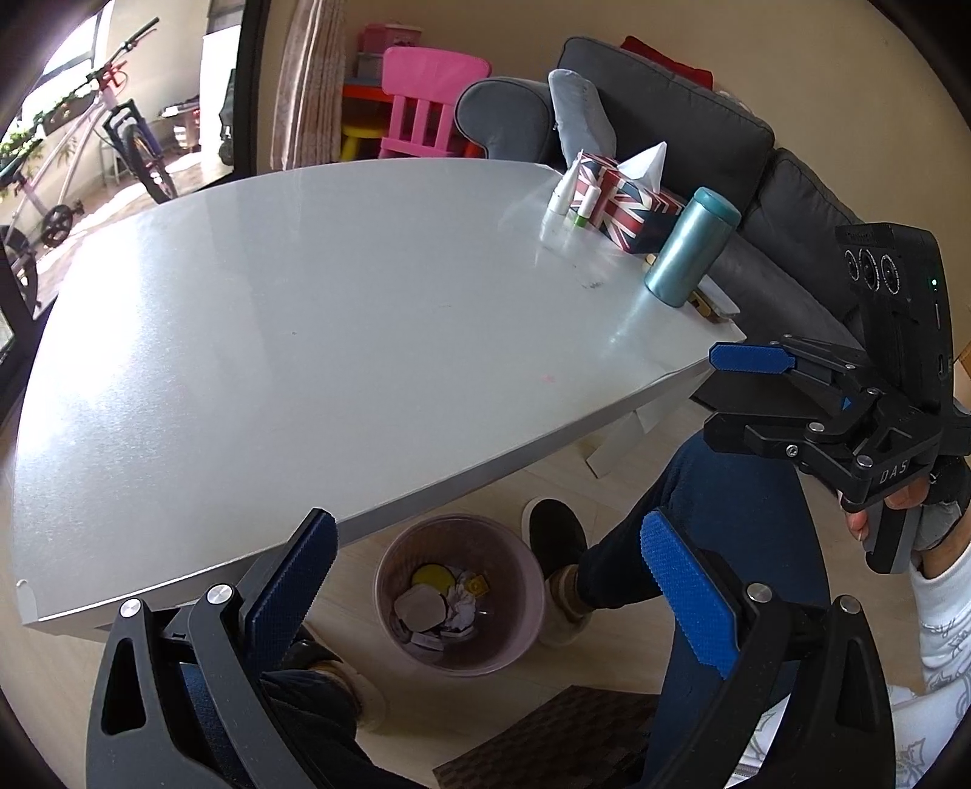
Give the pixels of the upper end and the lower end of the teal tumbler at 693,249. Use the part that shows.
723,196 and 661,301
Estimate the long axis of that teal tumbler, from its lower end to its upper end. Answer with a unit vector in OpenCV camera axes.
x=0.20, y=-0.60, z=-0.77
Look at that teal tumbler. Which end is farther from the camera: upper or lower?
Lower.
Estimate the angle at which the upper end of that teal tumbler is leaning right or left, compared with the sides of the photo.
Right by 31°.
